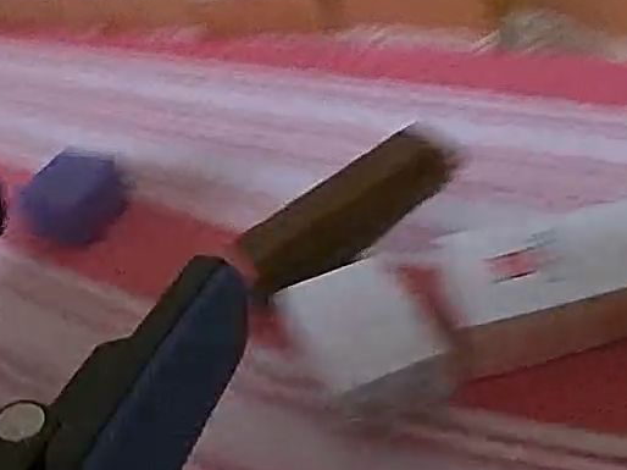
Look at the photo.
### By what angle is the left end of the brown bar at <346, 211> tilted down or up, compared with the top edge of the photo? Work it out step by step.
Ends: left <244, 282>; right <448, 139>
Result: 35° down

